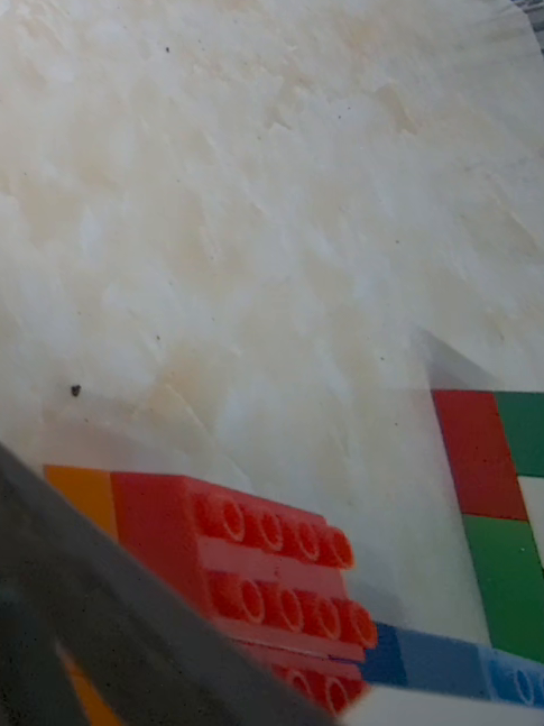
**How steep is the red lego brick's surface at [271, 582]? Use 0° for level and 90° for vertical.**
7°

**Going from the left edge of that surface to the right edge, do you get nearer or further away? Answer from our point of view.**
further away

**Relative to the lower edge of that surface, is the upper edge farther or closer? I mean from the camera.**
farther

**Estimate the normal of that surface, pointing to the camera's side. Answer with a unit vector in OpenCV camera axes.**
x=0.86, y=-0.24, z=-0.45

